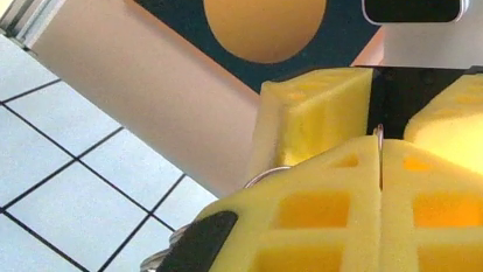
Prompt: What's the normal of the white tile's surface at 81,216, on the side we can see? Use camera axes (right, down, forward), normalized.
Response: x=0.55, y=-0.71, z=-0.45

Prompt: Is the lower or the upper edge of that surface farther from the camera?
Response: Upper.

